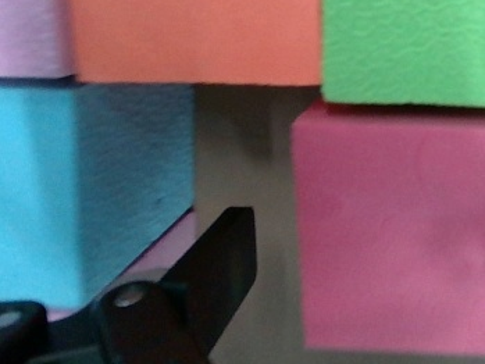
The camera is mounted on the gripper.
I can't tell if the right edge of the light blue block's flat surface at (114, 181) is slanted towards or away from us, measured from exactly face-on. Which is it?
away from us

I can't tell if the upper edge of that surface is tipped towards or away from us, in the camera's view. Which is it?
towards us

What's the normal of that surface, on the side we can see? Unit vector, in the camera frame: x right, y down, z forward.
x=0.93, y=0.13, z=-0.33

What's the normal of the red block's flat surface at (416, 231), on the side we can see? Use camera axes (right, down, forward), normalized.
x=-0.37, y=0.40, z=-0.84

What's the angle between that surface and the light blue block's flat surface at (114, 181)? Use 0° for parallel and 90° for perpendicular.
89°

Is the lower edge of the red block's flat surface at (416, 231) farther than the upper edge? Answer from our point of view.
yes

